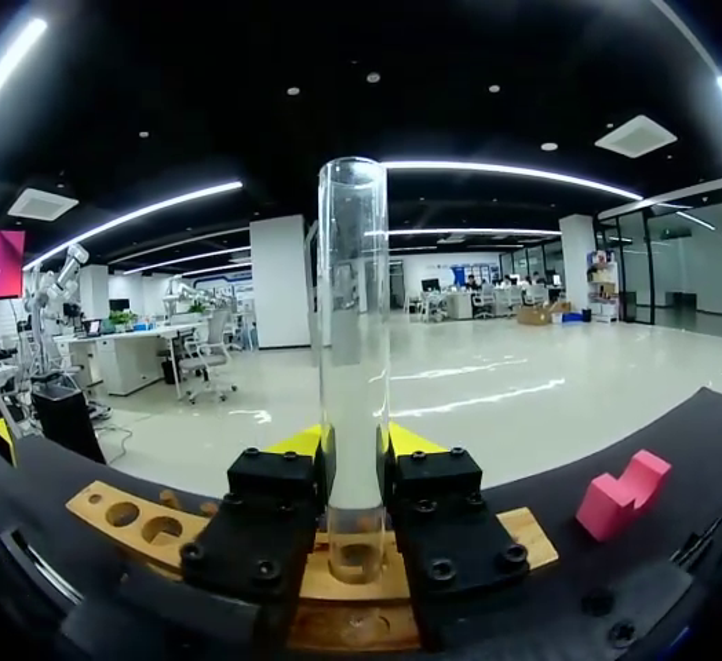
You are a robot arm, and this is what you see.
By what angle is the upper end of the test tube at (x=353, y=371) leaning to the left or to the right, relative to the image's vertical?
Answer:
right by 1°
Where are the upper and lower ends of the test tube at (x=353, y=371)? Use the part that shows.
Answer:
(x=358, y=157) and (x=353, y=582)
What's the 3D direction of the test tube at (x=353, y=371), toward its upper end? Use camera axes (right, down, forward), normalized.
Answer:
(0.01, -1.00, 0.00)
